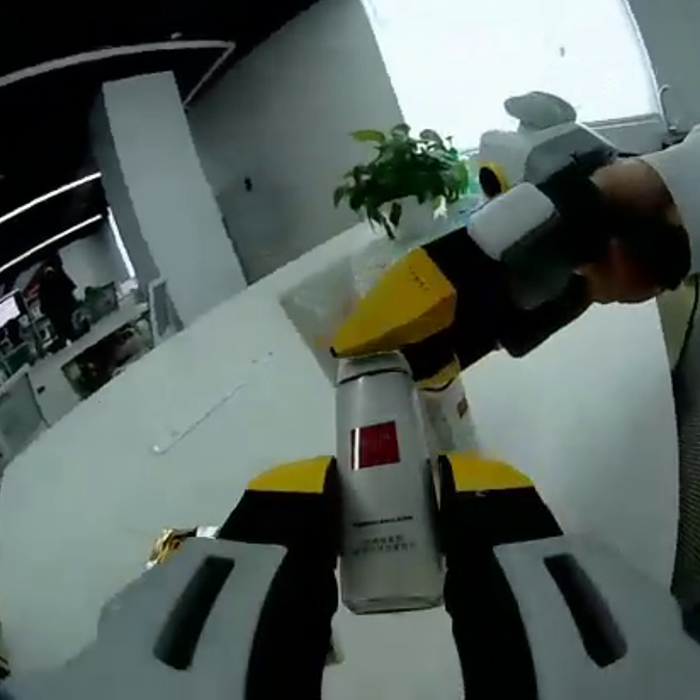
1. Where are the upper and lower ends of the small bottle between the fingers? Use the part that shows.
[374, 354] and [396, 611]
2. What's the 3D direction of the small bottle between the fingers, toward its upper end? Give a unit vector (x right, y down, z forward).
x=0.00, y=-0.75, z=0.67
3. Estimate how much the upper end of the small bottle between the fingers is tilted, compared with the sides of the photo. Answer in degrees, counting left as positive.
5
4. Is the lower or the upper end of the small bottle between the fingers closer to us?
lower
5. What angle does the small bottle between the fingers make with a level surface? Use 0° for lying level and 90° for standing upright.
19°
